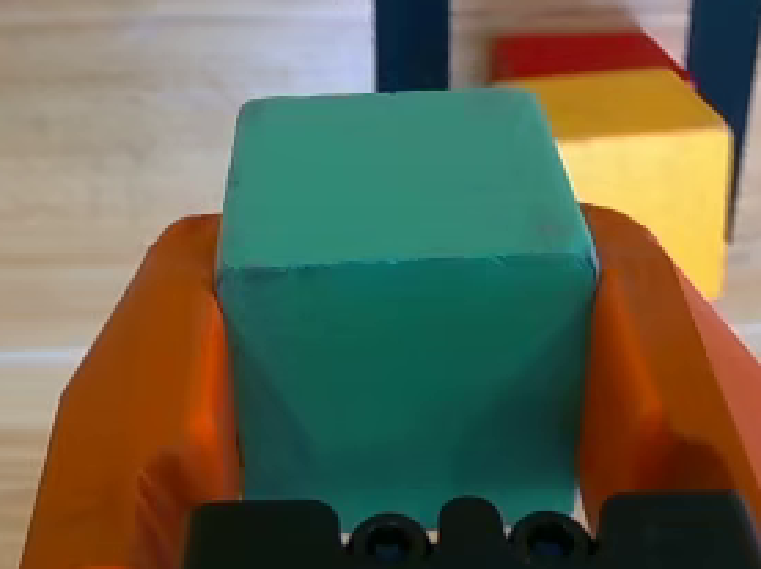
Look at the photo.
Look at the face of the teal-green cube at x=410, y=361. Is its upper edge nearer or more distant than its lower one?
Nearer
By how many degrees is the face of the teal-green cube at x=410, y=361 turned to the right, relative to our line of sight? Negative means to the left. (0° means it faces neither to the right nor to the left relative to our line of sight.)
4
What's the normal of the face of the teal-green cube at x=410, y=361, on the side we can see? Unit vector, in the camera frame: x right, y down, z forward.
x=0.03, y=0.50, z=-0.86
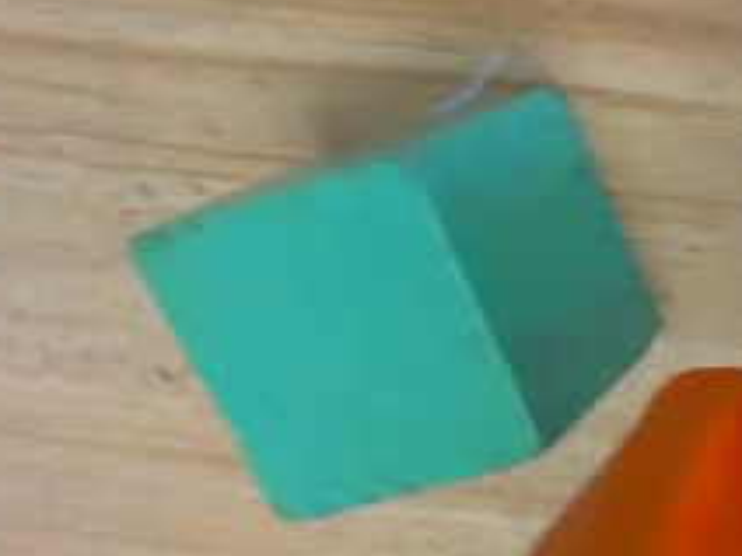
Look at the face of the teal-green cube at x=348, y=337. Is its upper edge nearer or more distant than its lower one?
Nearer
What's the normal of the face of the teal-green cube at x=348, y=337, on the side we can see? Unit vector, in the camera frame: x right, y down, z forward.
x=-0.51, y=0.32, z=-0.80
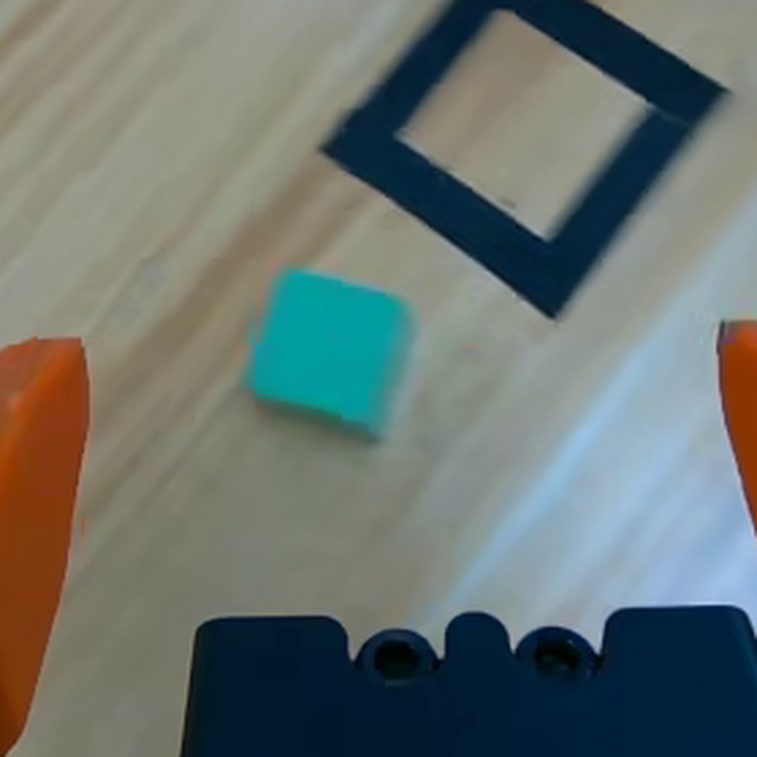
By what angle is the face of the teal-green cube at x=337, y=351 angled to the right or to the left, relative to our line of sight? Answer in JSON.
{"direction": "left", "degrees": 8}
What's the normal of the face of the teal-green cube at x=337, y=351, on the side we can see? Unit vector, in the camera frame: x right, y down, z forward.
x=-0.10, y=-0.20, z=-0.97
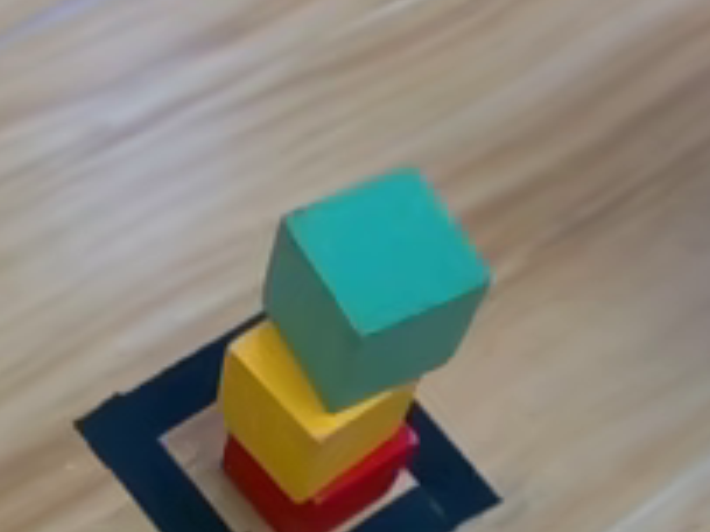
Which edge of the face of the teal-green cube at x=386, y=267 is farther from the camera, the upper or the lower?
Upper
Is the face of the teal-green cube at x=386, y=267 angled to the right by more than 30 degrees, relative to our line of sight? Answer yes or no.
No
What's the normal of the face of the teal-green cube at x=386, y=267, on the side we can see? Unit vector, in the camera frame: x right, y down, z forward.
x=0.20, y=-0.57, z=-0.79
